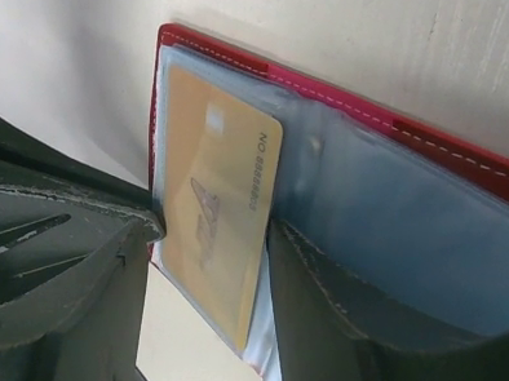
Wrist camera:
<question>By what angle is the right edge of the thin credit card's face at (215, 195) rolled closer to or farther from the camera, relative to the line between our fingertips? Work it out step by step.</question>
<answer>Normal (right, down, forward): [-0.72, 0.22, -0.66]
Line between the fingertips: [1.00, 0.00, 0.08]
Result: closer to the camera by 50°</answer>
